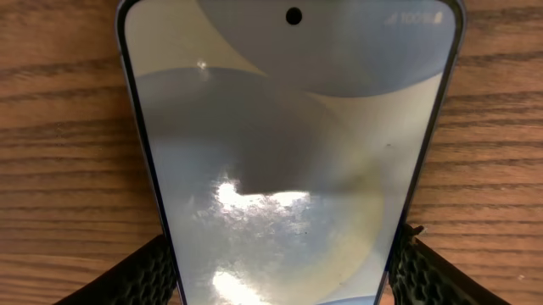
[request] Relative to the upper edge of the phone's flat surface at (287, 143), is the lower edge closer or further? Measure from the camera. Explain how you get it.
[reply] Normal (right, down, forward): [0.00, 0.39, -0.92]
Result: Further
